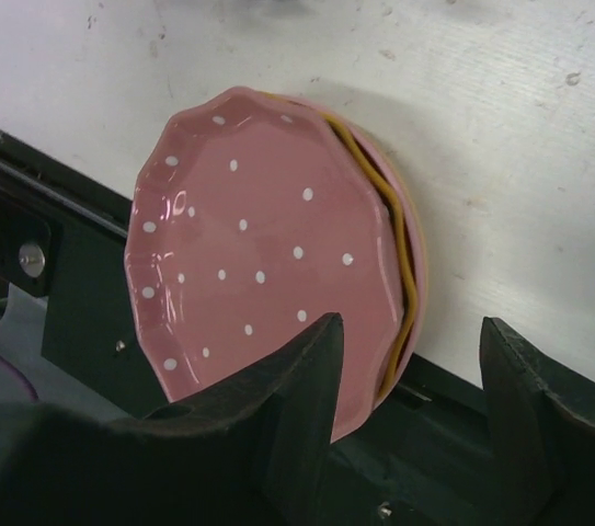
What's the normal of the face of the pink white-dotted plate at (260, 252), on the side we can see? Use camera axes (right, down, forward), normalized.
(-0.68, 0.12, -0.72)

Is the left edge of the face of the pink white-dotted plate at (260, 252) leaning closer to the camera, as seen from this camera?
No.

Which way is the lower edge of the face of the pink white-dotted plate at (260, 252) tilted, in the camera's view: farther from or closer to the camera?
Farther.

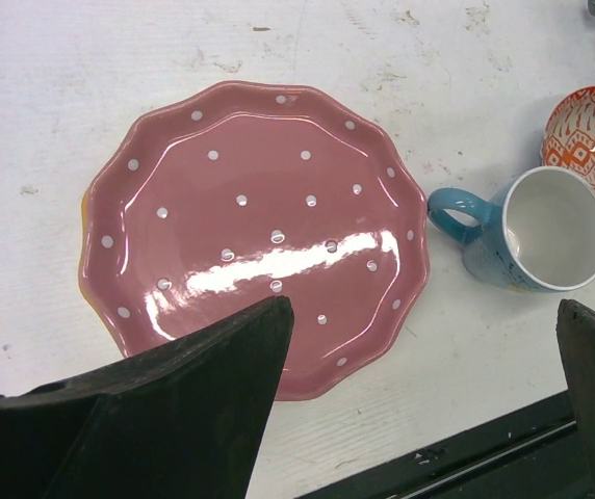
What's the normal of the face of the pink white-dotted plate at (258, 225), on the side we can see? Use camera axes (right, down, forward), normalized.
(-0.03, -0.14, -0.99)

